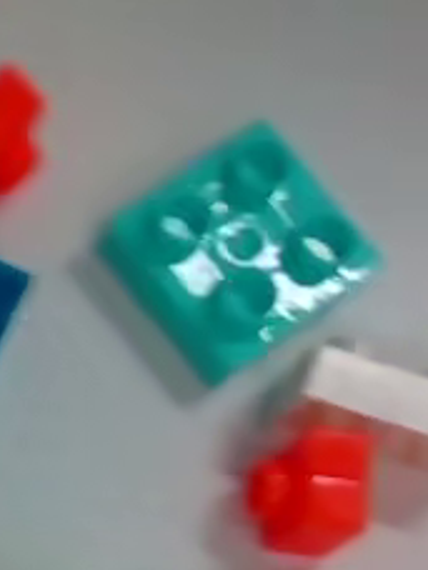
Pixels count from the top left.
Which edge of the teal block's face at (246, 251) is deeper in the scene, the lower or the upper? the upper edge
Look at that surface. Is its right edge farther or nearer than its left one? farther
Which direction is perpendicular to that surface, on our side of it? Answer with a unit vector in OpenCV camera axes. (0.29, -0.37, -0.89)
